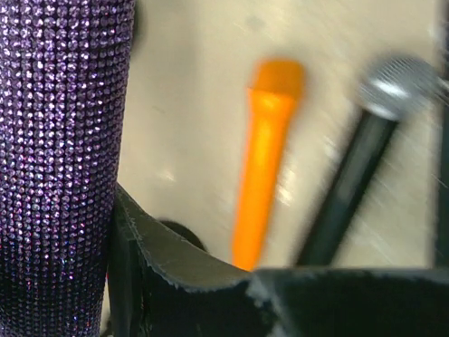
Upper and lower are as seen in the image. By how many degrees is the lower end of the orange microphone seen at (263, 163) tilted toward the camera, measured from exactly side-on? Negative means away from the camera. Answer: -25
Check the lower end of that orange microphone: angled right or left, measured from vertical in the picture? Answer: left
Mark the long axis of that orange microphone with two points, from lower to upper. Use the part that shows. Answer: (244, 269) and (281, 58)
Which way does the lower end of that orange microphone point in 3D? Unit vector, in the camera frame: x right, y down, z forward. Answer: [-0.13, 0.89, 0.43]
